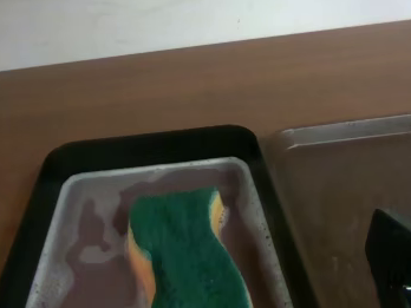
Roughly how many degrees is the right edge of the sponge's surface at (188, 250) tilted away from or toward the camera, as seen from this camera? toward the camera by 6 degrees
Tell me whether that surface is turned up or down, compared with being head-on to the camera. up
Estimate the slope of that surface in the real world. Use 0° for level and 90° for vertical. 2 degrees
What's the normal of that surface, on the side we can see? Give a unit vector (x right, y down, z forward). x=-0.06, y=-0.76, z=-0.65
